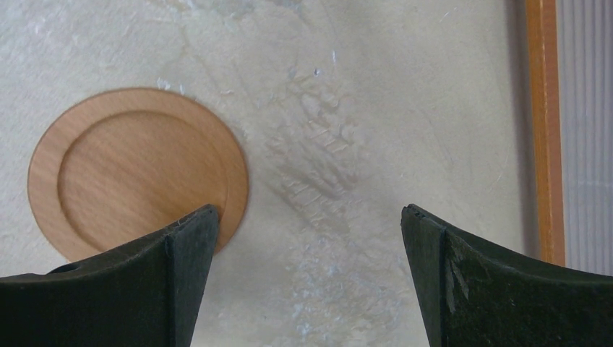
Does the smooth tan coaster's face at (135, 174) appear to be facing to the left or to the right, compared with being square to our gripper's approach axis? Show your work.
Normal (right, down, forward): (0.31, 0.16, -0.94)
Fingers: (0.01, -0.77, 0.64)
Result: right
